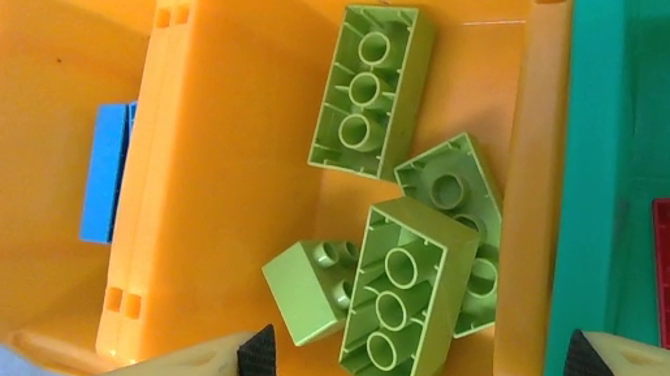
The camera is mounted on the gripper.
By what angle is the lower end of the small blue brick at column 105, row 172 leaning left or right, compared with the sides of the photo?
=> 9 degrees left
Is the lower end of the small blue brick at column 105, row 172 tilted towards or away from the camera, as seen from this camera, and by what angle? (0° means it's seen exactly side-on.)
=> 2 degrees towards
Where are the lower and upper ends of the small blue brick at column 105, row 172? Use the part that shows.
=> column 95, row 242 and column 116, row 103
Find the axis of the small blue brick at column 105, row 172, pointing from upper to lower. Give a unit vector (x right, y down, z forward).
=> x=-0.10, y=0.99, z=-0.04
